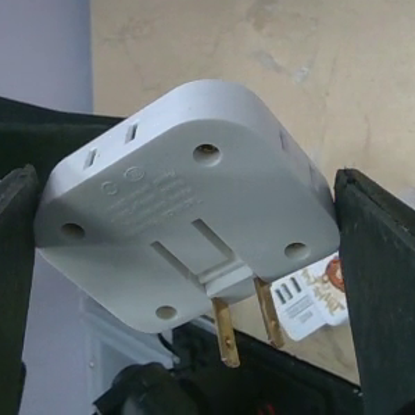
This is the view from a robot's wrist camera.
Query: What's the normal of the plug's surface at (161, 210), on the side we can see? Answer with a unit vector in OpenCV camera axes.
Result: (0.01, 0.72, -0.69)
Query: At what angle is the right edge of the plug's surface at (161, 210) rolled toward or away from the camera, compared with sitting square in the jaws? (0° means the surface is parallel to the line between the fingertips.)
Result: 0 degrees
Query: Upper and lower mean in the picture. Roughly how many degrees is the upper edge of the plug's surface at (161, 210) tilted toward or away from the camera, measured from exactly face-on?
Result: Toward by 47 degrees
